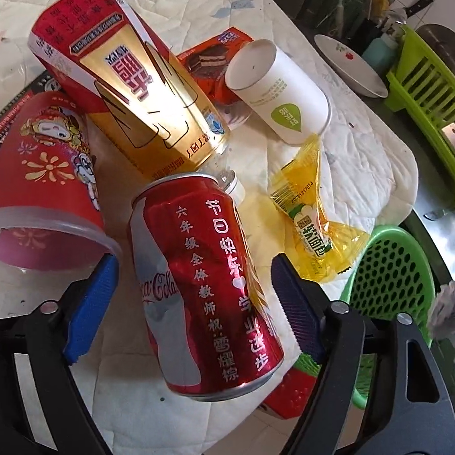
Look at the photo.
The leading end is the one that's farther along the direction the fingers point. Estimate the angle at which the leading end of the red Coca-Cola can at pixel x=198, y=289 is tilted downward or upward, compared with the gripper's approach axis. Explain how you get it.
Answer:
Ends: upper x=168, y=176; lower x=231, y=398
Axis, lower to upper (right, down, forward): x=-0.30, y=-0.92, z=0.23
Fingers: x=-0.13, y=-0.40, z=0.91
Result: Upward by 50°.
